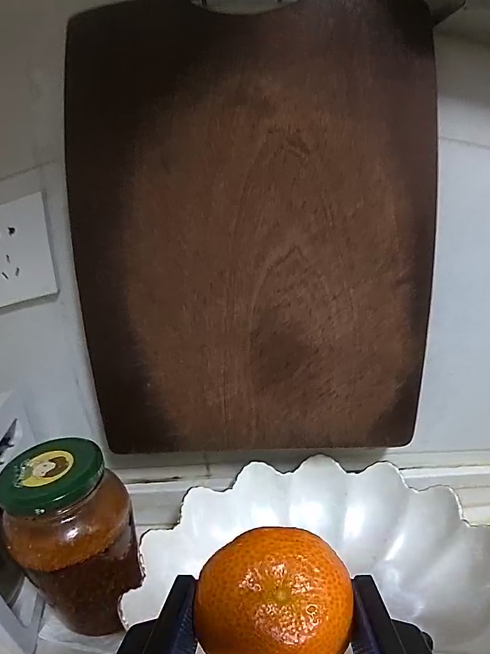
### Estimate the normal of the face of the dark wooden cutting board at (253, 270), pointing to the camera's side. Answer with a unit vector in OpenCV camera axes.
x=-0.03, y=0.26, z=-0.96

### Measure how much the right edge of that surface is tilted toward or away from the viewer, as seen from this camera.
1° toward

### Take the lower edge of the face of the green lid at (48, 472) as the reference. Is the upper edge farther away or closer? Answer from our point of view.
farther away

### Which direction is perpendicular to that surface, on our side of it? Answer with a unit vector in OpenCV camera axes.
x=-0.05, y=-0.95, z=-0.30

